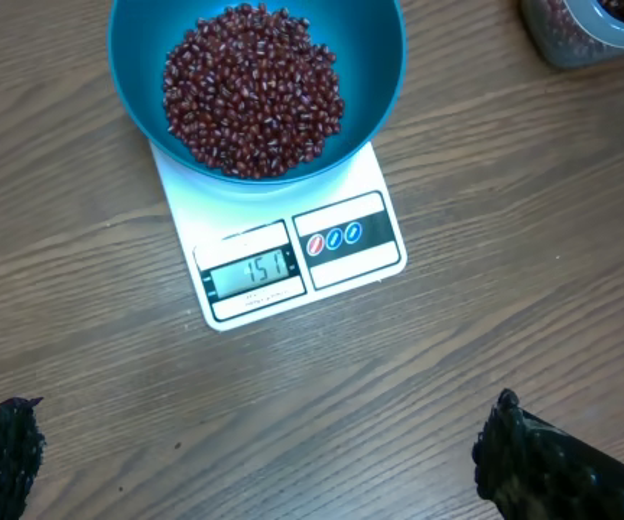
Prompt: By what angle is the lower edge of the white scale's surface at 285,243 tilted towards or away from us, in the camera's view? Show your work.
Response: Normal (right, down, forward): [0.17, -0.02, -0.99]
Result: Towards us by 3 deg

